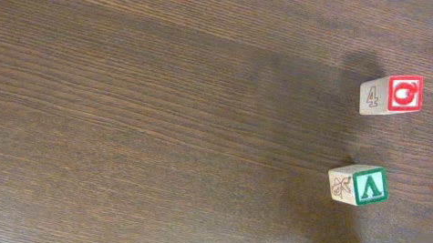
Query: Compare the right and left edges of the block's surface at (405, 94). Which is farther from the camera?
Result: Right.
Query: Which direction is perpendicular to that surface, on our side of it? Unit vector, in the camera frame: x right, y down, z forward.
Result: (0.29, -0.07, -0.96)
